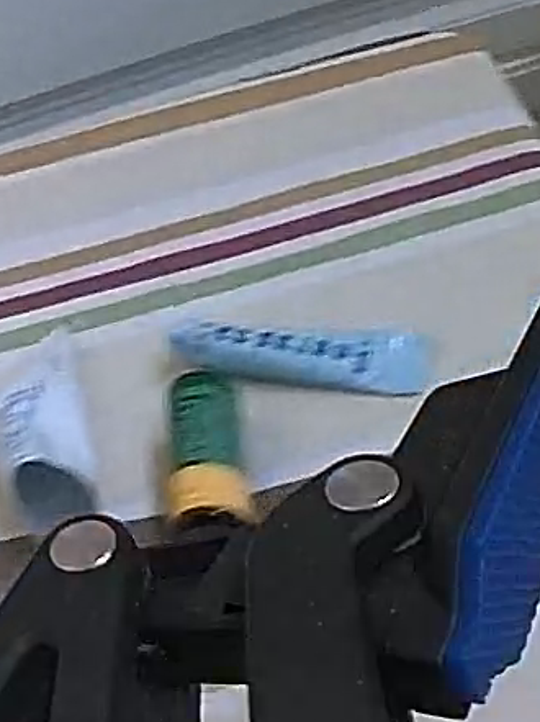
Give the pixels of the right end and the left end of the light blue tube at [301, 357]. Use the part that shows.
[432, 368] and [170, 341]
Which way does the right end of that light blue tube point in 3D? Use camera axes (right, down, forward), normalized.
[0.94, 0.07, -0.33]
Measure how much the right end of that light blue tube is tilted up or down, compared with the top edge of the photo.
Down by 6 deg
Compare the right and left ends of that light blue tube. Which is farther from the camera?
Left
